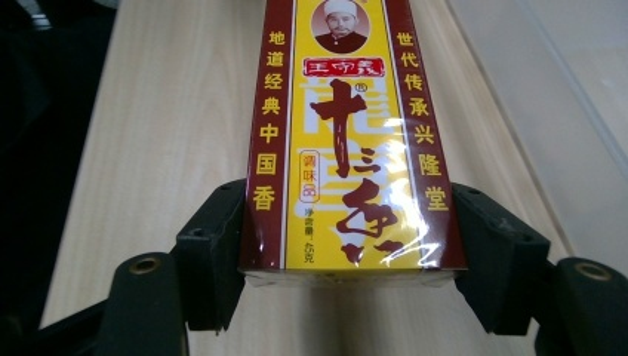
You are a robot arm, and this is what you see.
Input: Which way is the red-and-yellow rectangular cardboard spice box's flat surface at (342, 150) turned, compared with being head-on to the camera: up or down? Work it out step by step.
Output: Normal (right, down, forward): x=-0.01, y=-0.43, z=-0.90
Result: up
